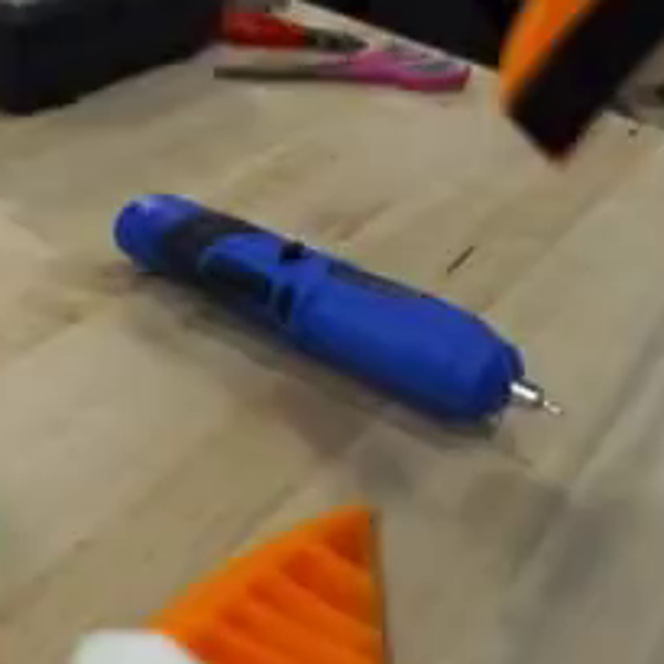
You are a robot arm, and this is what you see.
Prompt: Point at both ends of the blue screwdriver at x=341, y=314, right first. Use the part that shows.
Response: x=558, y=413 and x=120, y=213

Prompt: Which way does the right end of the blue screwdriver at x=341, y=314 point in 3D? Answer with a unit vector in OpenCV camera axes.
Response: [0.85, 0.39, -0.37]

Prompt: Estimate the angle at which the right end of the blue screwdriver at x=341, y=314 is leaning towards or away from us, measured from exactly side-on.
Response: 22 degrees towards

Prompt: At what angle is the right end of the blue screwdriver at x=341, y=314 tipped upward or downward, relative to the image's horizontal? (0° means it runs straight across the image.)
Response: 24 degrees down

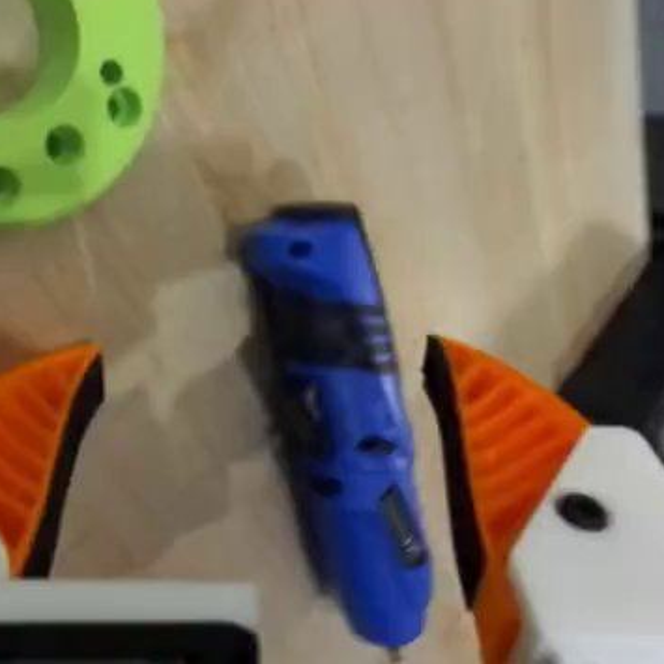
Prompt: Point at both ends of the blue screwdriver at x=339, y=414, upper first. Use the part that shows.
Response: x=296, y=203 and x=386, y=650

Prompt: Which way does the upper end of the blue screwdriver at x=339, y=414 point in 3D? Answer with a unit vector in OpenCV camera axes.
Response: [-0.17, -0.89, -0.43]

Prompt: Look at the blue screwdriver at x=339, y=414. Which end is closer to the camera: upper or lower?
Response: upper

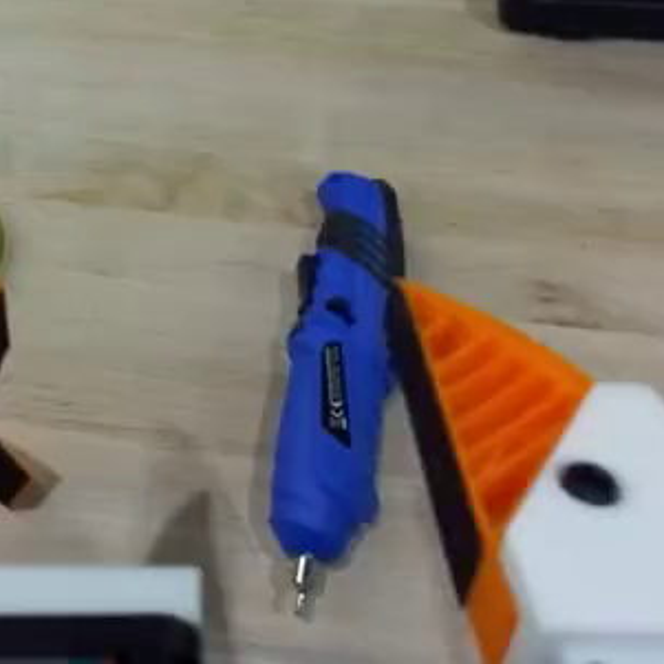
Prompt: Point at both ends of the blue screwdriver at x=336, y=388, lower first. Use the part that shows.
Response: x=304, y=617 and x=365, y=174

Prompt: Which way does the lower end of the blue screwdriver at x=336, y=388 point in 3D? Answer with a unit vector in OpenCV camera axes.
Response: [-0.14, 0.89, -0.43]

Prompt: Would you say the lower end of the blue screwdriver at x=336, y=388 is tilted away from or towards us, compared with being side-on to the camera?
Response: towards

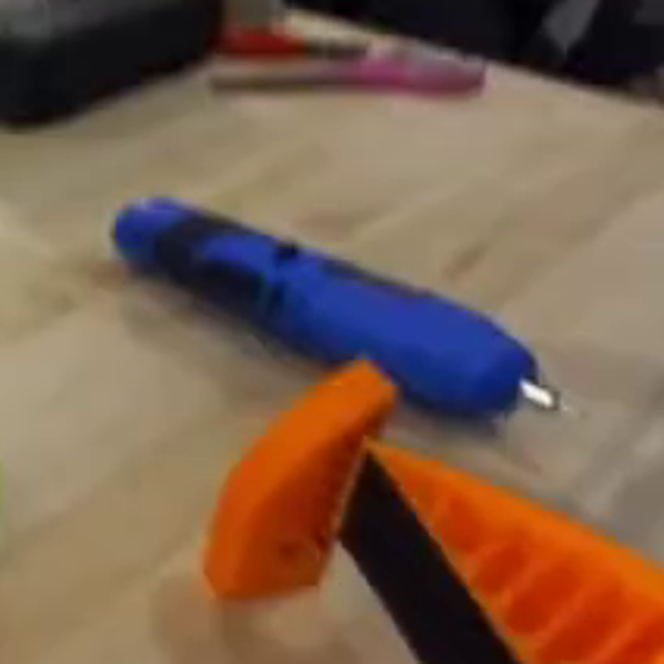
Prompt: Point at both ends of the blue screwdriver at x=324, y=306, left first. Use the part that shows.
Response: x=117, y=216 and x=557, y=407

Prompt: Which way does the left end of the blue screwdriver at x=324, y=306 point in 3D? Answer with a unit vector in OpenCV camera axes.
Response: [-0.83, -0.42, 0.37]

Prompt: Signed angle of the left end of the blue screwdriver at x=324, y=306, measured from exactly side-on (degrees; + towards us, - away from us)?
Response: -23

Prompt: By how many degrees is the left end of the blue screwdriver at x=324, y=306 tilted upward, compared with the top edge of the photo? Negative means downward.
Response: 24

